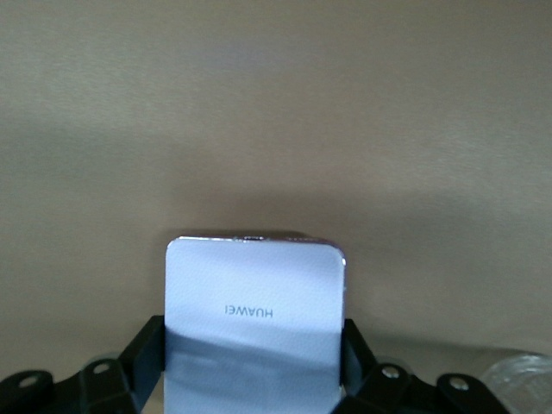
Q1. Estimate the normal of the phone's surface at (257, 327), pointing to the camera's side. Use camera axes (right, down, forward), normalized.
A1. x=-0.13, y=-0.02, z=-0.99

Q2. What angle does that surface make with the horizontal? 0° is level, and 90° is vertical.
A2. 11°

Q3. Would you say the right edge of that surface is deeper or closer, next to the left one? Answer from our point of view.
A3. closer

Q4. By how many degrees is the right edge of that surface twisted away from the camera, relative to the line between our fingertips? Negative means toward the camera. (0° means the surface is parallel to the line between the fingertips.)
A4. -7

